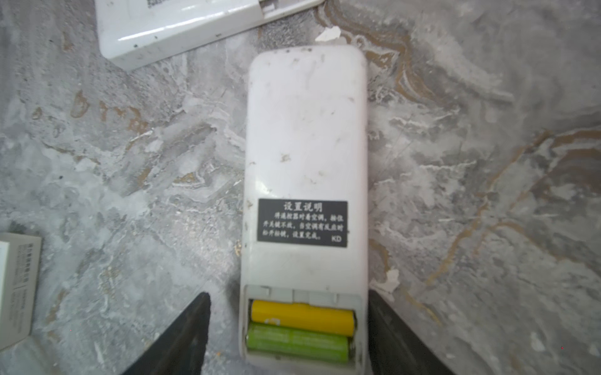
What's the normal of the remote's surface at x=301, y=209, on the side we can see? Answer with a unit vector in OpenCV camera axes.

x=-0.10, y=-0.05, z=-0.99

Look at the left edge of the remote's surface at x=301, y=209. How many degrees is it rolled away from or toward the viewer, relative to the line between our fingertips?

Away by 10 deg

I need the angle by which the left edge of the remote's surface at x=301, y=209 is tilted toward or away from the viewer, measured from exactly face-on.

Away by 5 deg

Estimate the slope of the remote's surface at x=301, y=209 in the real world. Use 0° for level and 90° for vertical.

0 deg

